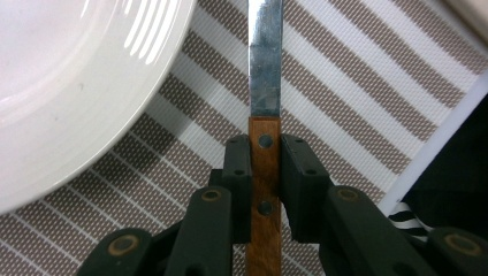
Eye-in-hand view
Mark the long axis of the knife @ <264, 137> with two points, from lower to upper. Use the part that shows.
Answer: <264, 275> and <263, 0>
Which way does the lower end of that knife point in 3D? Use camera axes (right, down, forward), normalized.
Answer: x=0.00, y=1.00, z=0.00
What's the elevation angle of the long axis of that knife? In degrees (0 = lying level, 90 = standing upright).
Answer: 2°.
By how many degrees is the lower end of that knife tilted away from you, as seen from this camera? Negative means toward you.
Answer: 0
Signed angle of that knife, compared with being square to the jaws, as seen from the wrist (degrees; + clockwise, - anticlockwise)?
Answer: 0
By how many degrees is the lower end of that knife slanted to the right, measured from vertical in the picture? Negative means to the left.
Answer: 0
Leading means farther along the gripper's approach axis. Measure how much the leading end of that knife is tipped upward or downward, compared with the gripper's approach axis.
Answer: 73° upward.
